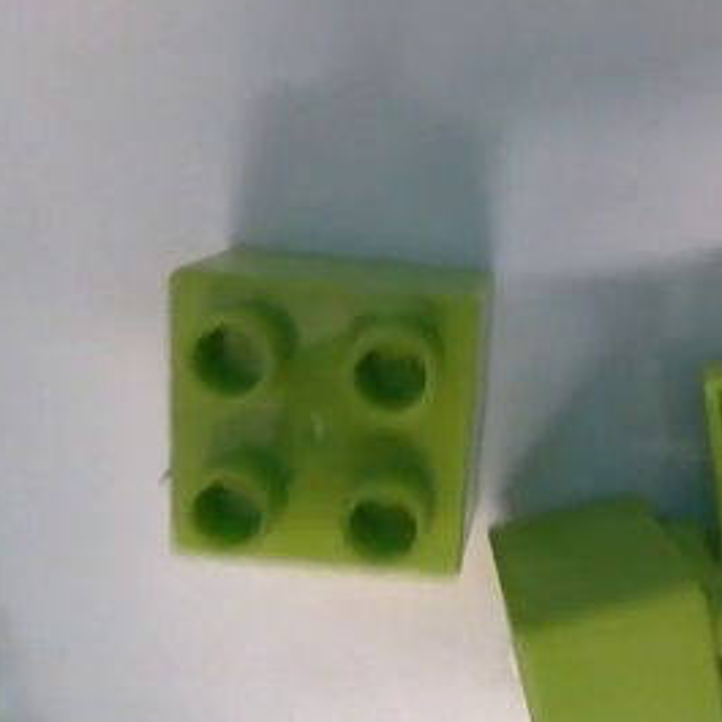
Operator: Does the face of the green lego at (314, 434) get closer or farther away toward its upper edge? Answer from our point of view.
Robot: closer
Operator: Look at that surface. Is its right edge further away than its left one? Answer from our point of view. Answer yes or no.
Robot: no
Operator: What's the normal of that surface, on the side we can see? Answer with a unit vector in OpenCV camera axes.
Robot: (-0.16, 0.15, -0.98)
